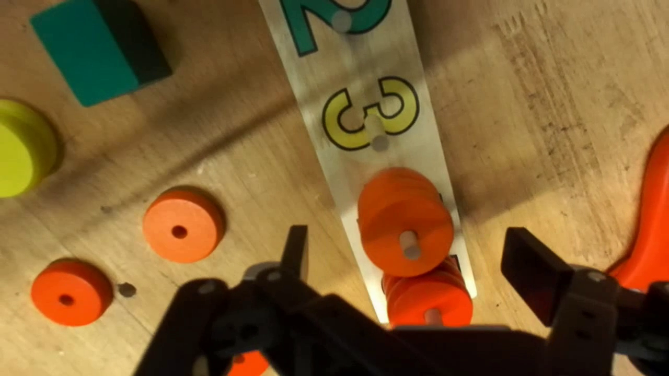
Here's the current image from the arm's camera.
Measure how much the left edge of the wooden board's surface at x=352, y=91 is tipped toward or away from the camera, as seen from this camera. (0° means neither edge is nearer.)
3° toward
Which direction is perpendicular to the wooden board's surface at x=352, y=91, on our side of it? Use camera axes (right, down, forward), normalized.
[0.01, 0.37, -0.93]
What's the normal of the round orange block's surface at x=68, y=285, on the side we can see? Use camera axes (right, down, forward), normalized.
[0.01, 0.35, -0.94]
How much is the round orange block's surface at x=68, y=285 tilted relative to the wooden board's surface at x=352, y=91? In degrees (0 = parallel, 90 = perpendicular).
1°
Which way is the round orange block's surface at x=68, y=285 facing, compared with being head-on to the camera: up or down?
down
